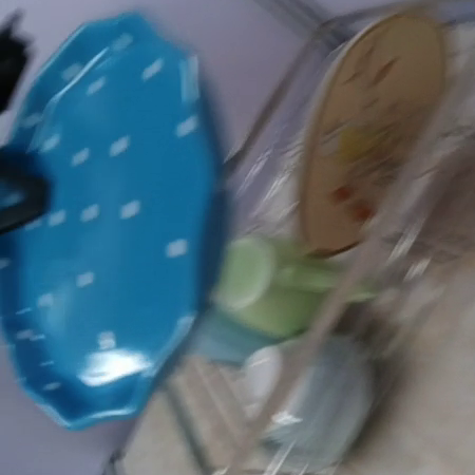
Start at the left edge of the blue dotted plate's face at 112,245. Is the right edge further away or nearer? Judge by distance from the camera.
nearer
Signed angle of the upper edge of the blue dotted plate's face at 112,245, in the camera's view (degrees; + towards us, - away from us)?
-8
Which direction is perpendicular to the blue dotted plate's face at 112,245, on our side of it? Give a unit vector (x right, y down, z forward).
x=-0.69, y=-0.08, z=-0.72
